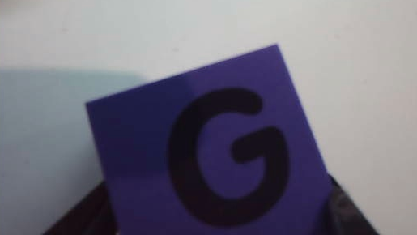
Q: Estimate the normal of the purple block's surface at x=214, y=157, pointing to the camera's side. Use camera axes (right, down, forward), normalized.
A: [0.09, -0.06, -0.99]
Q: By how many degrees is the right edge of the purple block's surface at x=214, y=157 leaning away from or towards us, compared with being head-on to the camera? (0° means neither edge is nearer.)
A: Away by 6°.
